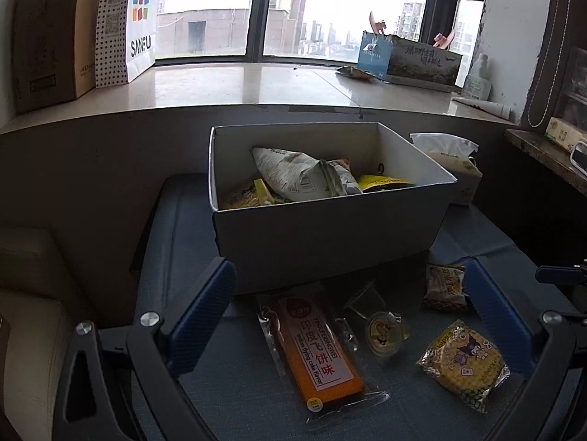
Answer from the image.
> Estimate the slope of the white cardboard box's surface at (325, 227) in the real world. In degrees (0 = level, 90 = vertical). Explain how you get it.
Normal (right, down, forward): x=0.27, y=0.61, z=-0.75
Up: x=0.04, y=-0.77, z=-0.63
Result: 89°
